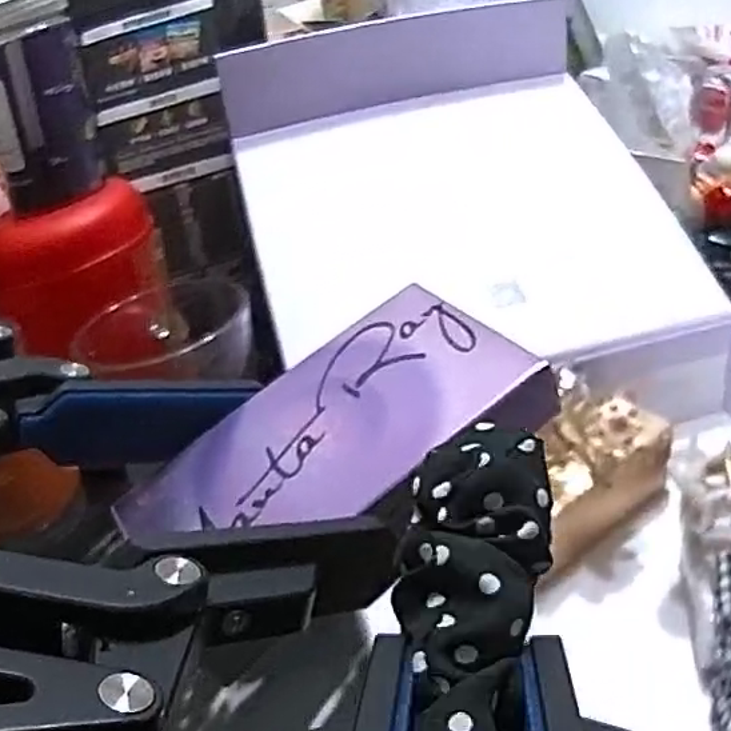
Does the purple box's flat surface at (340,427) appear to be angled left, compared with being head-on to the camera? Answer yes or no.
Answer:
Yes
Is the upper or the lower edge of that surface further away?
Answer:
Upper
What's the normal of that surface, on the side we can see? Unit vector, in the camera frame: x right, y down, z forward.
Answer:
[-0.37, -0.70, -0.61]
